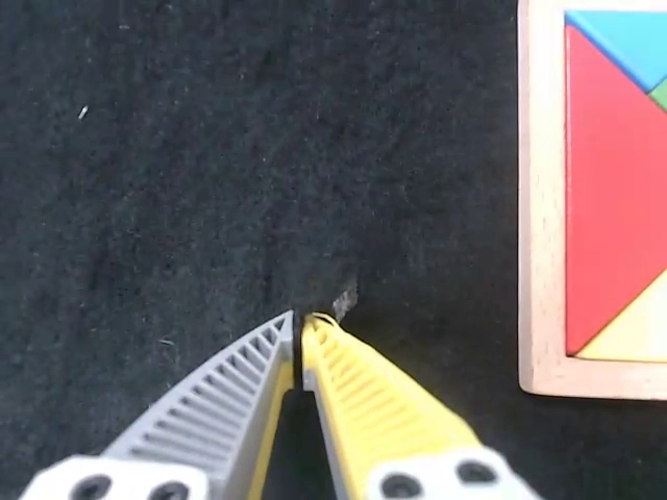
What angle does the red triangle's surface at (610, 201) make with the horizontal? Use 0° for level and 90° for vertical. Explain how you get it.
Normal (right, down, forward): x=-0.03, y=-0.10, z=-0.99
Up: x=-0.01, y=-0.10, z=-0.99
Result: 1 deg.
